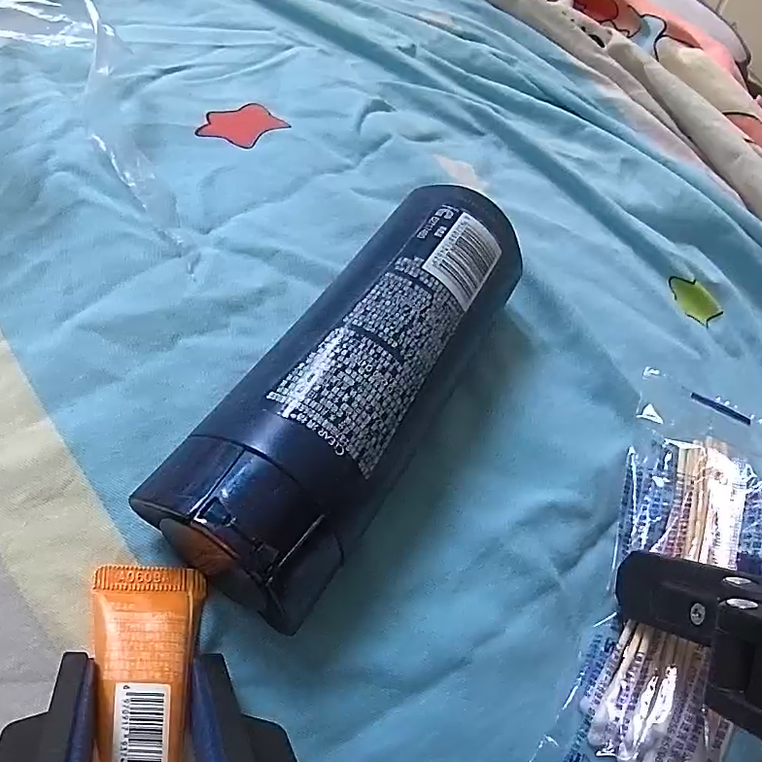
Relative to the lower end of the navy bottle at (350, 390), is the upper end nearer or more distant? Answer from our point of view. more distant
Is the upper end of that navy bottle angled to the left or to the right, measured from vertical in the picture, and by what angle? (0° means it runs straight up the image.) 36° right
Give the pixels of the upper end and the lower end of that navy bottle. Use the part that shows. (483, 195) and (205, 580)
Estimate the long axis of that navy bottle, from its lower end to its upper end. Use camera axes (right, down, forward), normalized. [0.47, -0.66, 0.59]
